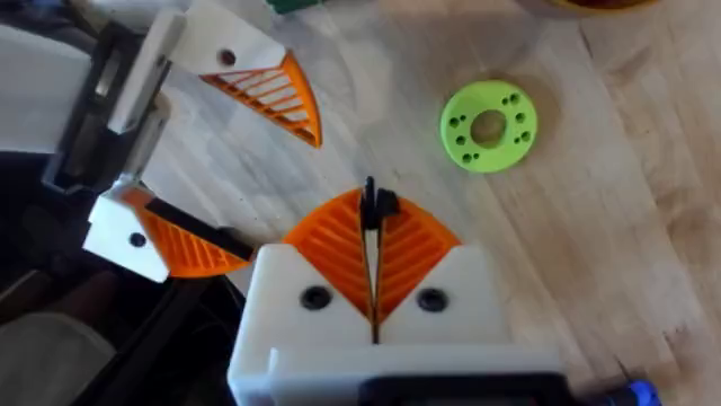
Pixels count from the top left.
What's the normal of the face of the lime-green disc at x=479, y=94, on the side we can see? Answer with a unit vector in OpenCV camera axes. (-0.02, 0.38, -0.93)
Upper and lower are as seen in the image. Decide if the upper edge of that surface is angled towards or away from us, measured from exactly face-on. towards
